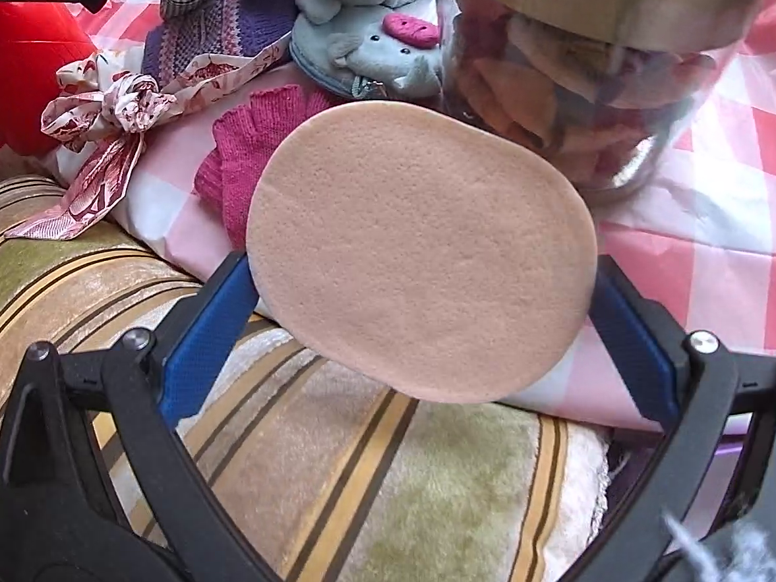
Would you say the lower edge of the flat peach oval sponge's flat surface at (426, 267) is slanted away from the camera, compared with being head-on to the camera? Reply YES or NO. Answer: YES
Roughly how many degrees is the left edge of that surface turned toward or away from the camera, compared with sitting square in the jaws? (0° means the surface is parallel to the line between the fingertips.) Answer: Away from the camera by 3°
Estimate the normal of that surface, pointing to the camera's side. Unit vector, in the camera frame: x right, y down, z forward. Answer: (-0.13, 0.20, -0.97)
